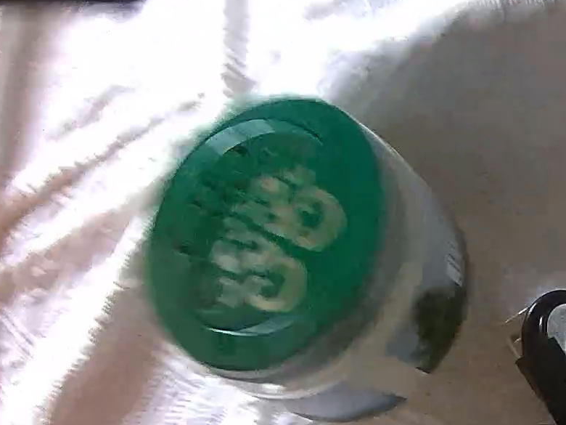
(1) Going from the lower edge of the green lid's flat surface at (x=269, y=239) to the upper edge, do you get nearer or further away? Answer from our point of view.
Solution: further away
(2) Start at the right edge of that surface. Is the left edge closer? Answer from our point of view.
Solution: no
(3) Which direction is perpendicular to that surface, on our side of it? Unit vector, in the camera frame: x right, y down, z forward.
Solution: (-0.46, -0.29, -0.84)
